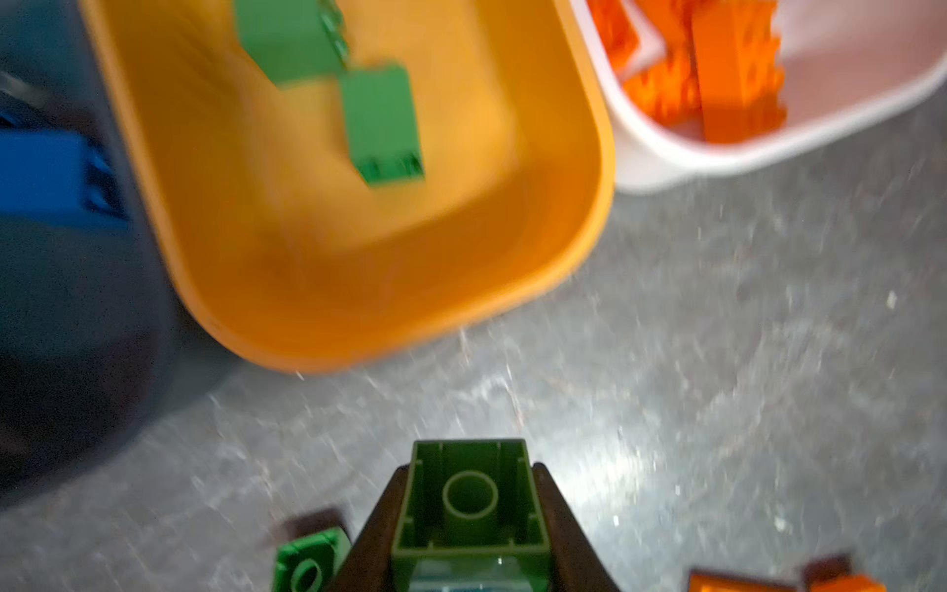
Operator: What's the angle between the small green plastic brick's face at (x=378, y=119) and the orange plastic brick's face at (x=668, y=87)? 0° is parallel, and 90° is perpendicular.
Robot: 3 degrees
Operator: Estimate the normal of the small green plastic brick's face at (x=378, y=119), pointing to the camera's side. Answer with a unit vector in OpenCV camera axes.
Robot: (0.05, -0.03, -1.00)
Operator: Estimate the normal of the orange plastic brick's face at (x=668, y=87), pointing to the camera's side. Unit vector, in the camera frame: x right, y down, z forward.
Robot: (0.07, 0.01, -1.00)
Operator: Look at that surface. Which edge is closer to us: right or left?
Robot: left
